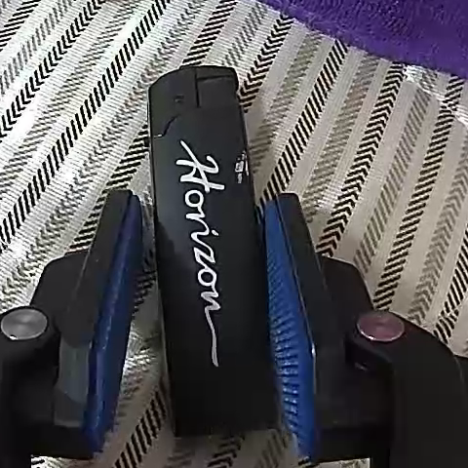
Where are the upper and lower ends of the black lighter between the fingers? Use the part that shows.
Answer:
column 197, row 66 and column 224, row 434
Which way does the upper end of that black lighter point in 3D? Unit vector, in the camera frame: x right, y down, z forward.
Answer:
(-0.09, -0.96, 0.27)
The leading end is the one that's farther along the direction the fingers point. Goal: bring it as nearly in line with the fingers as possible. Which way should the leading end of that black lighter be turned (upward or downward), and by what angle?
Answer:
turn it 43° downward
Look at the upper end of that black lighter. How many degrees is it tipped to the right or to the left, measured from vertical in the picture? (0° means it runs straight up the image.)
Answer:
4° to the left
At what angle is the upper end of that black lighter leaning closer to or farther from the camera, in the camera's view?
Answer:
15° farther from the camera
